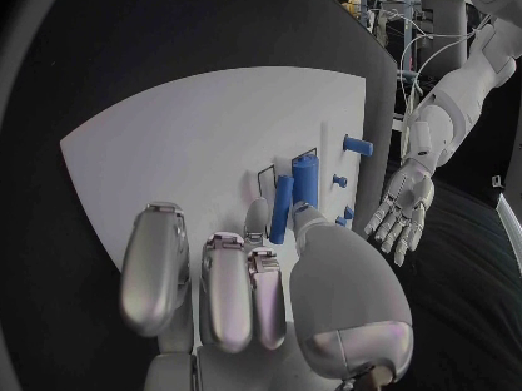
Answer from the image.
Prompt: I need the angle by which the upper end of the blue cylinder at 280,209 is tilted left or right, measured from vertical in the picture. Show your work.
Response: Ends: upper 285,175; lower 275,243
Result: right by 9 degrees

